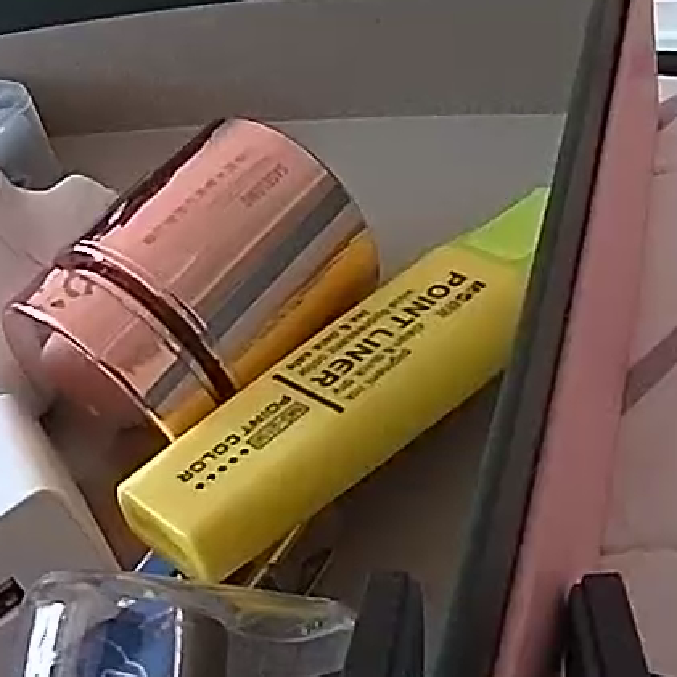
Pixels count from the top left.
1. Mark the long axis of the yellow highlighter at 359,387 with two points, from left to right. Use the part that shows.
154,557 and 567,218
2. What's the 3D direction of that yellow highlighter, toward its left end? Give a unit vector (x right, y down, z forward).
(-0.69, 0.52, -0.50)
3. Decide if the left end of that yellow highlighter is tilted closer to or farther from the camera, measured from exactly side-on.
Closer.
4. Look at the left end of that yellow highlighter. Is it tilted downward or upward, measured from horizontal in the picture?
Down.
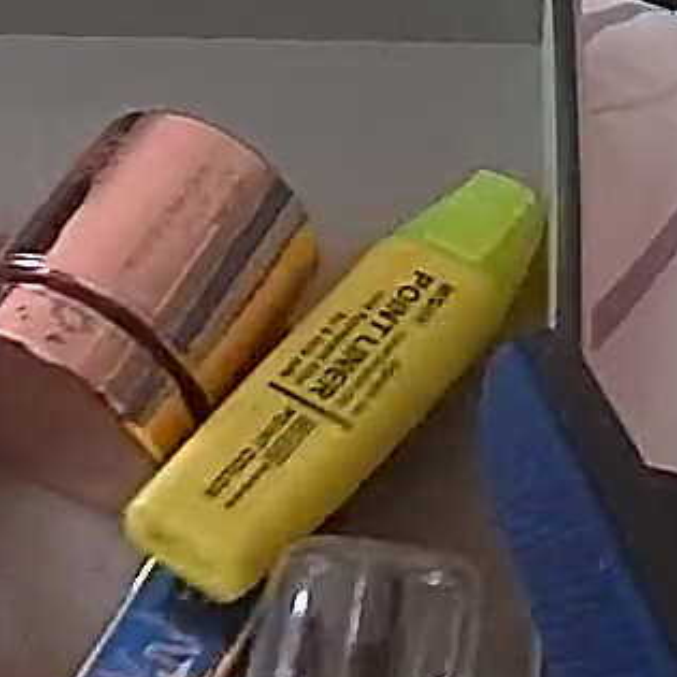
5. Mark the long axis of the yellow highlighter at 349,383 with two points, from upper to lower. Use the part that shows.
526,185 and 165,573
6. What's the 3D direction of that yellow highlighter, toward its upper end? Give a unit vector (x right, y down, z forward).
(0.55, -0.58, 0.60)
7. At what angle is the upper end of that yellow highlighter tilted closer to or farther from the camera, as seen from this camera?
Farther by 38 deg.
